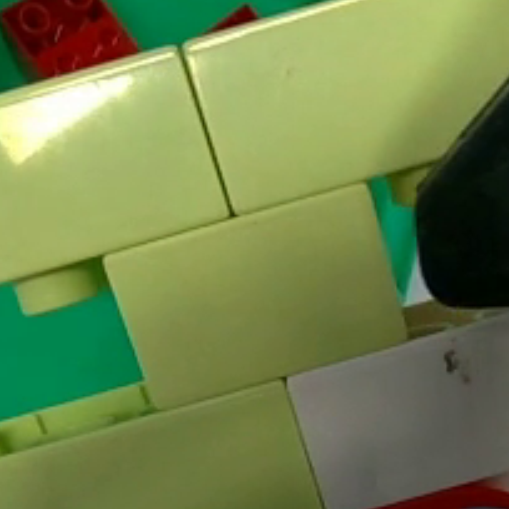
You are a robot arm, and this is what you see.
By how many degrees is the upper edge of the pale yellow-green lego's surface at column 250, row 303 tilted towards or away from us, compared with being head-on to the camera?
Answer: towards us by 8 deg
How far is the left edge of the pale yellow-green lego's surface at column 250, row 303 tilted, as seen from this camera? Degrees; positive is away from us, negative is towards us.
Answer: 3
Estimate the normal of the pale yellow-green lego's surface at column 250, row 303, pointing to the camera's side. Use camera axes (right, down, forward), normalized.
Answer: [-0.05, 0.09, -1.00]
